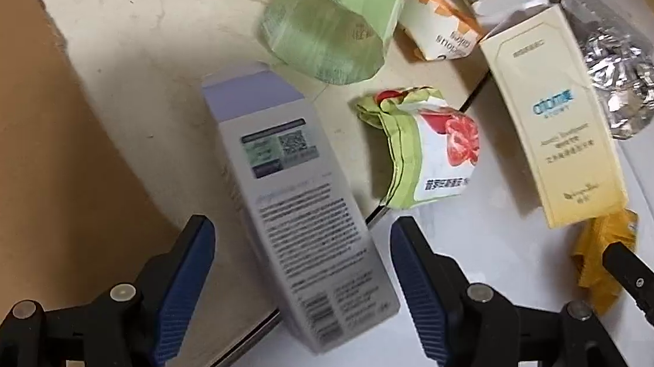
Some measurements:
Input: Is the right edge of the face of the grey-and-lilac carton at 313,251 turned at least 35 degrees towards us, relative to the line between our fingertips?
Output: no
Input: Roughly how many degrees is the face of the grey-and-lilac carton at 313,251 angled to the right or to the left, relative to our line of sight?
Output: right by 17 degrees
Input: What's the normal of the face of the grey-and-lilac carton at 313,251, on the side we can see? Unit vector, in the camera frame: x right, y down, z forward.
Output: [0.32, -0.14, -0.94]
